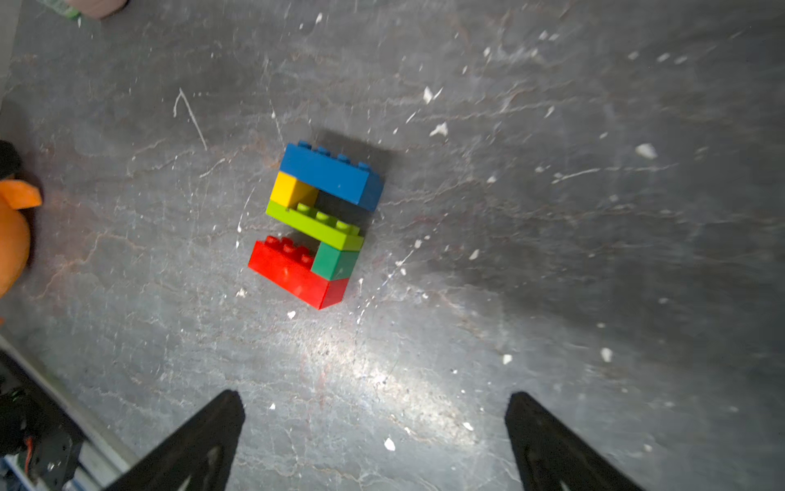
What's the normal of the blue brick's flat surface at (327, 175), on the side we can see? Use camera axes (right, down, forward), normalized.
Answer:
x=-0.27, y=-0.03, z=-0.96
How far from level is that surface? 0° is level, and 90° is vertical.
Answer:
0°.
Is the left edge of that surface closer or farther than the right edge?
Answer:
Farther.
